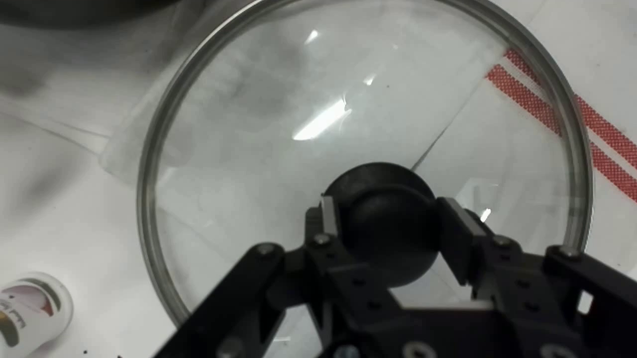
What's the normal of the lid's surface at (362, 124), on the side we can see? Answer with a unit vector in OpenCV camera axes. x=0.00, y=0.14, z=-0.99
